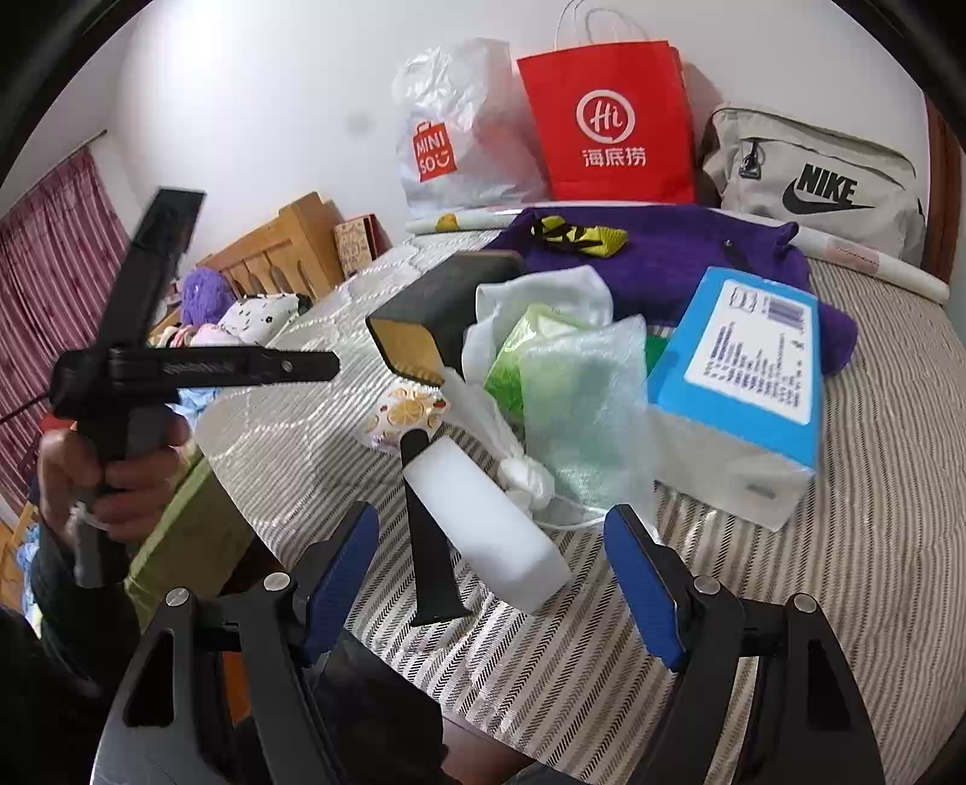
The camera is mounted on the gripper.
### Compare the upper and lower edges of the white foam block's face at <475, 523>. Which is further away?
The upper edge

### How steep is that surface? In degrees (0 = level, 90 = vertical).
10°

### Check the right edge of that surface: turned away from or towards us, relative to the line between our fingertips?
Towards us

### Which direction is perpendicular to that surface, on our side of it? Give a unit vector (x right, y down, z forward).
[-0.29, -0.58, -0.76]

